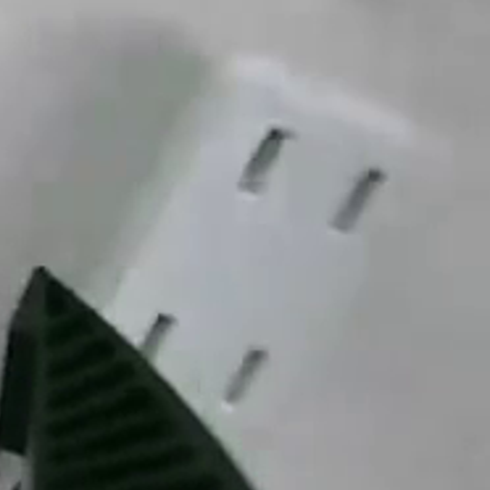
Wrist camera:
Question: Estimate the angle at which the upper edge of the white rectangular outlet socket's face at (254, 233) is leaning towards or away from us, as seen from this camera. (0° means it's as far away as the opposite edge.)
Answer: towards by 25 deg

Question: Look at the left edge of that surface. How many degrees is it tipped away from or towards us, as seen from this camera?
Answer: towards by 20 deg

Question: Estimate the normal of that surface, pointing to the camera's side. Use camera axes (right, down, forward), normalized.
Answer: [0.31, 0.40, -0.86]

